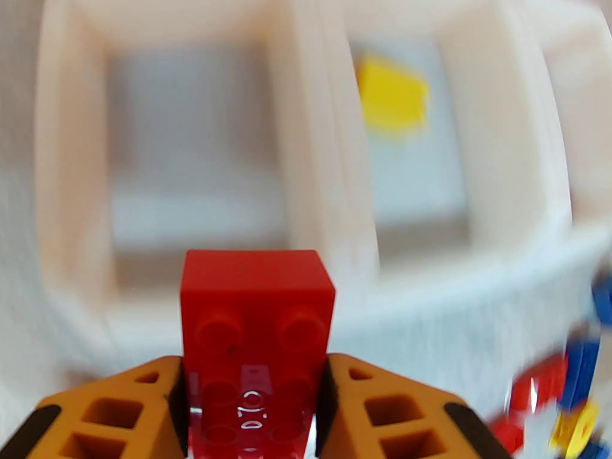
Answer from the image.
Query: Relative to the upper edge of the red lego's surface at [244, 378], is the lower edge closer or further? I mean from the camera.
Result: further
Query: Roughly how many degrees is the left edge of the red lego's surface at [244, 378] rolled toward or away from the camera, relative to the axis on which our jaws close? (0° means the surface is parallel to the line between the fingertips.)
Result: away from the camera by 2°
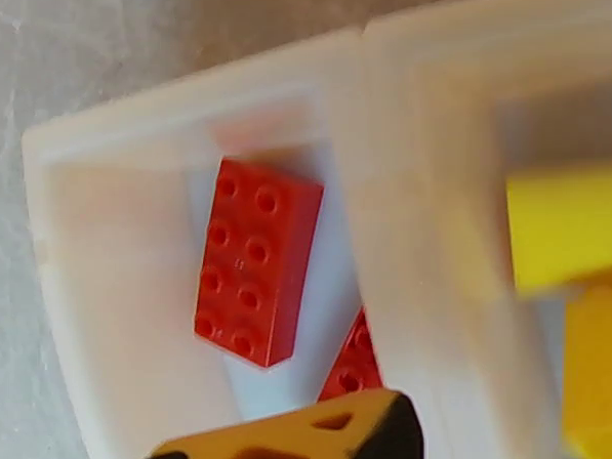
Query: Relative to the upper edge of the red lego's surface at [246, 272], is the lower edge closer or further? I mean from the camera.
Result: further
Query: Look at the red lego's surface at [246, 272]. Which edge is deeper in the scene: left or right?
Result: the left edge
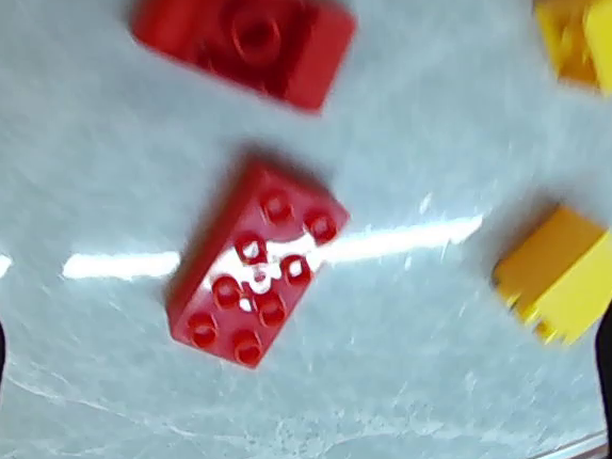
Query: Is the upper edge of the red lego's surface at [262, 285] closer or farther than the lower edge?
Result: closer
